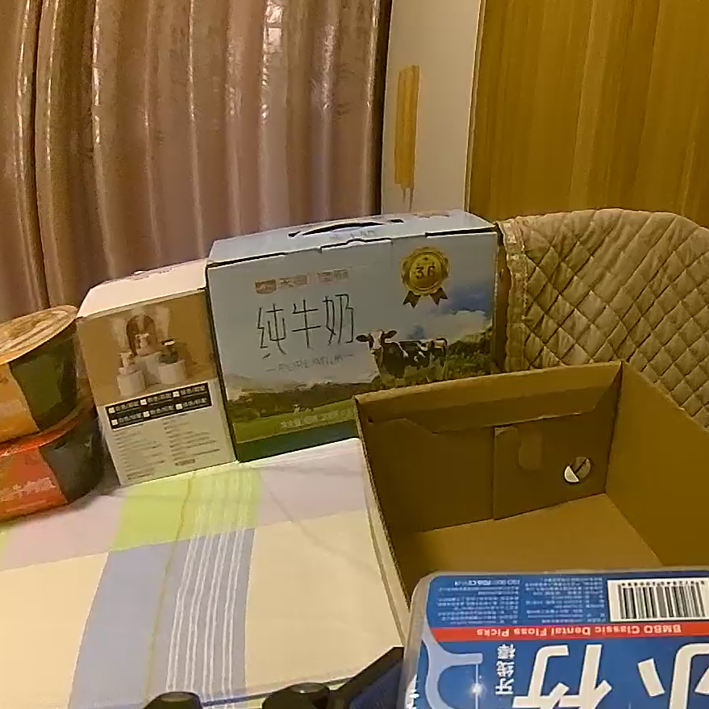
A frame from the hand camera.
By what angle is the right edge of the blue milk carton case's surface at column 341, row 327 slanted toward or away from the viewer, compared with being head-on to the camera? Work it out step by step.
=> Normal (right, down, forward): (0.17, 0.35, -0.92)
Result: away by 9°
